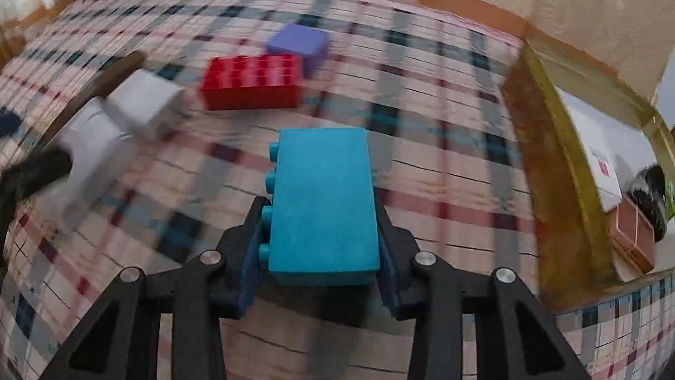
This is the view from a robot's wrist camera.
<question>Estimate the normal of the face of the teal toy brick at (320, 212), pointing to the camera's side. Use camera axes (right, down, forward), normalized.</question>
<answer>[0.02, -0.48, -0.88]</answer>
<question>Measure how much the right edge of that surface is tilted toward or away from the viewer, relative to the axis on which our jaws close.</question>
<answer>toward by 3 deg</answer>
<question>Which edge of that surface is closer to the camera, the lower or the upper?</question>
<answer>lower</answer>
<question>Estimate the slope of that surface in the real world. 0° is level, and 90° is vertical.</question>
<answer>4 deg</answer>
